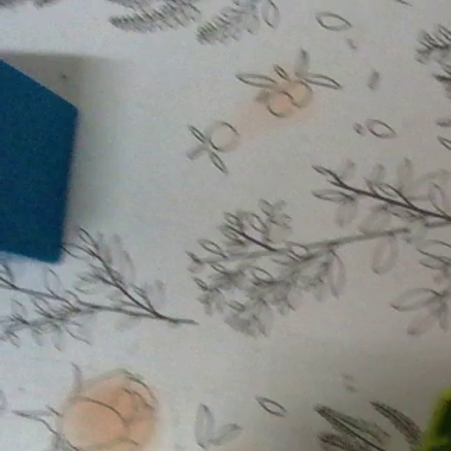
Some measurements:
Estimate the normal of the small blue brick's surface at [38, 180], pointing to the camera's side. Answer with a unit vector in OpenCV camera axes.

[0.88, 0.04, -0.46]

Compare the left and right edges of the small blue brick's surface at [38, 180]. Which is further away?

Right.

